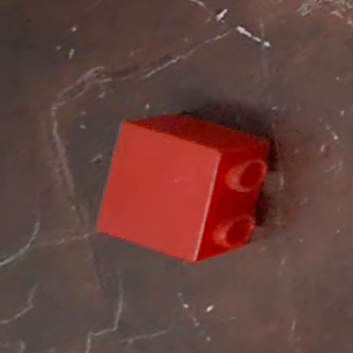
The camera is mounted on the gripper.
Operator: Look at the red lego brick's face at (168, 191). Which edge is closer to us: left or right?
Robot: Right.
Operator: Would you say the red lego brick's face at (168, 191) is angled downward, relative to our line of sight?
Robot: Yes.
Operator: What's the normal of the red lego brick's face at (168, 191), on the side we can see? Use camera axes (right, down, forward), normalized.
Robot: (-0.79, 0.11, -0.60)
